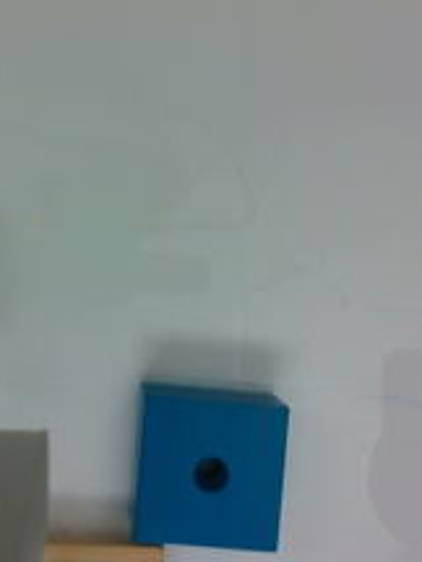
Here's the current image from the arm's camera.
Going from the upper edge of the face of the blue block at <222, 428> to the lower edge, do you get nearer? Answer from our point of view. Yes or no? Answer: no
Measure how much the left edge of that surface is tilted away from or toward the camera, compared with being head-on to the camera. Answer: 10 degrees toward the camera
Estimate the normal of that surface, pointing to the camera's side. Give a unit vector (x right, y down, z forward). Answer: x=0.16, y=0.10, z=-0.98
